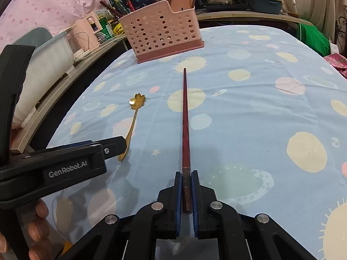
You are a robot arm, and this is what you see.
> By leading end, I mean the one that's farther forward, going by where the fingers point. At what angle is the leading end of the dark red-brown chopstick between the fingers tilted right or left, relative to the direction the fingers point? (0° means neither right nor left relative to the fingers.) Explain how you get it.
Ends: upper (184, 68); lower (186, 213)
Axis, lower to upper (right, down, forward): (0.04, -0.72, 0.69)
Fingers: (0.09, -0.19, 0.98)
Result: Left by 1°
